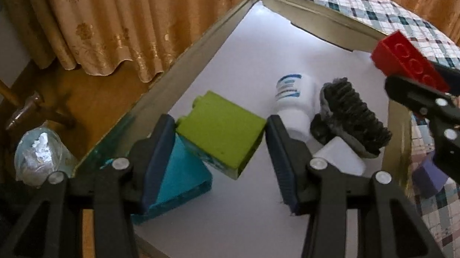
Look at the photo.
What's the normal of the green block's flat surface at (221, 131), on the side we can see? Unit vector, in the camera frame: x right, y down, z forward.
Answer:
x=-0.03, y=-0.43, z=-0.90
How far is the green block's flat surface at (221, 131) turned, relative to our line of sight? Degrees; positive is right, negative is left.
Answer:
-4
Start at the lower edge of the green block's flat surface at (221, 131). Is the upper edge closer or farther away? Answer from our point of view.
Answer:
farther away
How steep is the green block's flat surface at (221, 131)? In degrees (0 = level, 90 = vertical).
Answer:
7 degrees
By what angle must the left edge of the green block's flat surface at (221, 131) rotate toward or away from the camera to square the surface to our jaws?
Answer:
turn it toward the camera by 5 degrees
